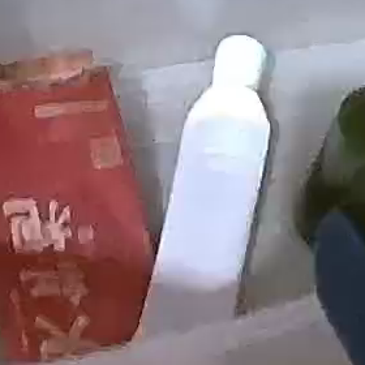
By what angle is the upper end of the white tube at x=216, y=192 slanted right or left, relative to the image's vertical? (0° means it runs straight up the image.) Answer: 12° right
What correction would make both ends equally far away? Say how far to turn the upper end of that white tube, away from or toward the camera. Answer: turn it 37° toward the camera
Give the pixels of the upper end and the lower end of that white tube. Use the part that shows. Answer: x=245, y=35 and x=181, y=347
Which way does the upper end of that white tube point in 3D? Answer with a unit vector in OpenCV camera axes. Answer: [0.18, -0.79, 0.58]
